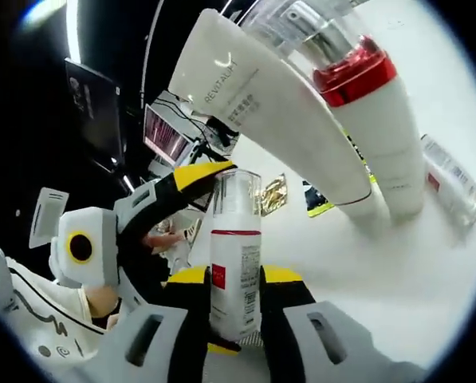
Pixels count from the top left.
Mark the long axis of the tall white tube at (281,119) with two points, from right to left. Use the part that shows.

(367,216) and (173,48)

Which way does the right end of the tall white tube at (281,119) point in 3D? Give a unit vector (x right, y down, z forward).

x=0.80, y=0.51, z=0.32

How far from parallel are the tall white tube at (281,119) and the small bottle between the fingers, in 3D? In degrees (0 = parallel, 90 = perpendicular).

67°

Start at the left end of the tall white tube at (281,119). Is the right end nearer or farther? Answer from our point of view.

farther

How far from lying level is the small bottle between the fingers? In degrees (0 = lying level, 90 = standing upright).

19°

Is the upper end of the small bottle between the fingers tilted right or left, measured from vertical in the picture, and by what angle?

1° right

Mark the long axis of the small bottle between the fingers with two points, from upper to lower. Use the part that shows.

(236,169) and (233,341)

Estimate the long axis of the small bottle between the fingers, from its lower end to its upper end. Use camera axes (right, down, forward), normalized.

x=0.01, y=-0.96, z=0.26

